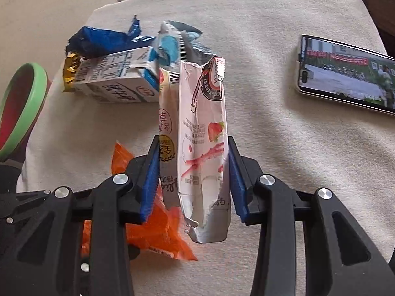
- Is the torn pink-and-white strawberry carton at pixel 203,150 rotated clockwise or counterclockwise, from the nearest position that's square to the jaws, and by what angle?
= 1° CCW
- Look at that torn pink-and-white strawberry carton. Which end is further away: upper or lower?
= Upper
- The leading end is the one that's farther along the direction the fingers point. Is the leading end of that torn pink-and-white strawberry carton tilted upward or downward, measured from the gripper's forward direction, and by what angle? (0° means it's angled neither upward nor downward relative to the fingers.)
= 52° up
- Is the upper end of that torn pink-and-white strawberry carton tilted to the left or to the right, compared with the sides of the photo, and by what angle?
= 1° left
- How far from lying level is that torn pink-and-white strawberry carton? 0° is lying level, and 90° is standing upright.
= 5°
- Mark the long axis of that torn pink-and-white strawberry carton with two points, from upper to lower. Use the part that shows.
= 200,57 and 204,242
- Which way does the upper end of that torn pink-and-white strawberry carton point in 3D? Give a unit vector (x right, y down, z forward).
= x=-0.02, y=-0.99, z=0.14
